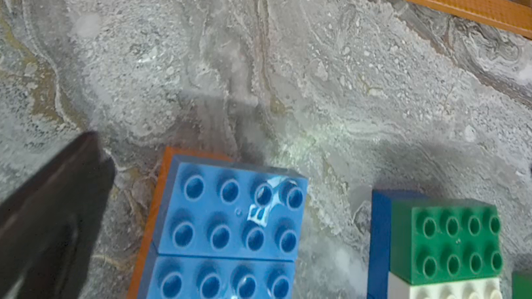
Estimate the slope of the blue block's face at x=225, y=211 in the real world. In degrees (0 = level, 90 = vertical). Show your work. Normal (right, down, forward): (0.34, 0.15, -0.93)
Up: (0.36, 0.17, -0.92)
Result: 2°.
